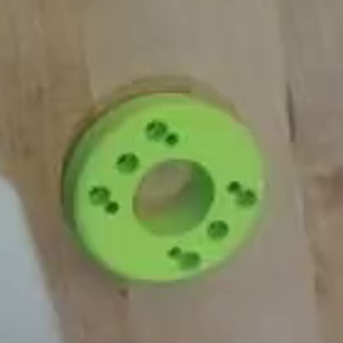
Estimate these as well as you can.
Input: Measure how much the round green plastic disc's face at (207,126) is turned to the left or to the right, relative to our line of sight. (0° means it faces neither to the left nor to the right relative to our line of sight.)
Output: To the right by 30 deg.
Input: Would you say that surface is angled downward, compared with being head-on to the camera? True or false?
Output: True.
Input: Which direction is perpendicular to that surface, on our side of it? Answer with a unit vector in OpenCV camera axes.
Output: x=0.44, y=0.37, z=-0.82
